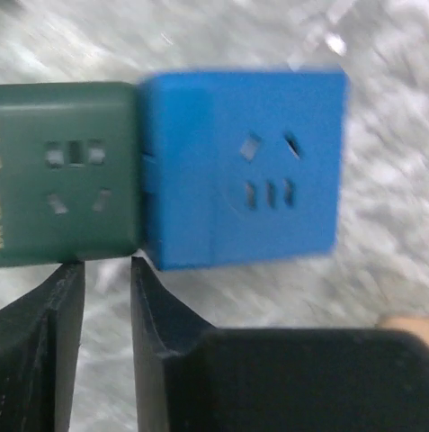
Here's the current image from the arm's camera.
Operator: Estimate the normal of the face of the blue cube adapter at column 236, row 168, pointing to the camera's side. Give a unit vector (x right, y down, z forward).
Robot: (0.37, 0.16, -0.92)
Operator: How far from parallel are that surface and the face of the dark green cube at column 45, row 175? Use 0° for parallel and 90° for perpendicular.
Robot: 5 deg
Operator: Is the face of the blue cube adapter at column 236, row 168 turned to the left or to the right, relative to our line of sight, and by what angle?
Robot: 25 deg to the right
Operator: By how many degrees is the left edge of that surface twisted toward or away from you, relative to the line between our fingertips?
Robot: 9 deg toward me
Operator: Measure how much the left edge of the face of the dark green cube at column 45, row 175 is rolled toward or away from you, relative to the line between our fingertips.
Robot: 5 deg toward me
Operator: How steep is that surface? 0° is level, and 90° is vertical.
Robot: 4 deg
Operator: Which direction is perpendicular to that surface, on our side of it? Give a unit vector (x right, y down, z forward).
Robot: (0.30, 0.22, -0.93)
